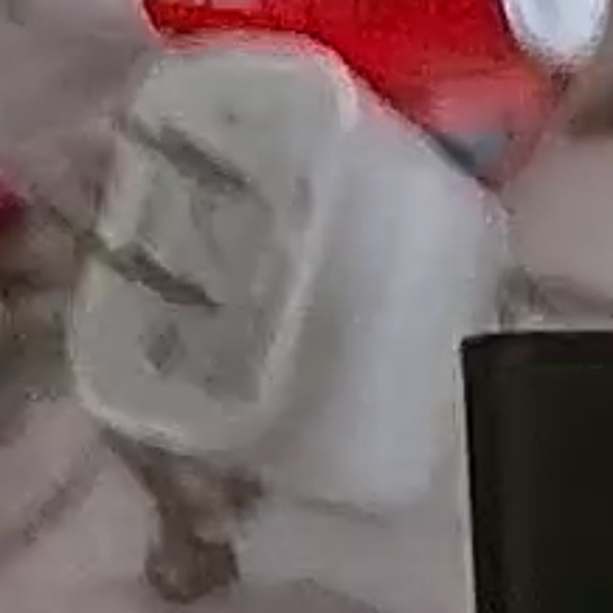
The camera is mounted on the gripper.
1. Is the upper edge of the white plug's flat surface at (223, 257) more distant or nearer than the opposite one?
More distant
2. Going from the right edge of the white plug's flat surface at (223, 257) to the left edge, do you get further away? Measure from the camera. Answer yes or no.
Yes
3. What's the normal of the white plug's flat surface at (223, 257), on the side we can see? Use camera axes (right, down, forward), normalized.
(-0.48, -0.25, -0.84)
